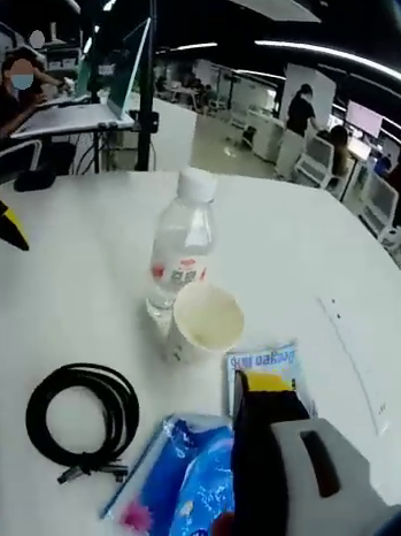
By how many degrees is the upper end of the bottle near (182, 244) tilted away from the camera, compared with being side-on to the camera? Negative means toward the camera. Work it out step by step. Ends: upper (203, 170); lower (156, 316)
Axis, lower to upper (right, down, forward): x=0.33, y=-0.79, z=-0.51
Result: -30
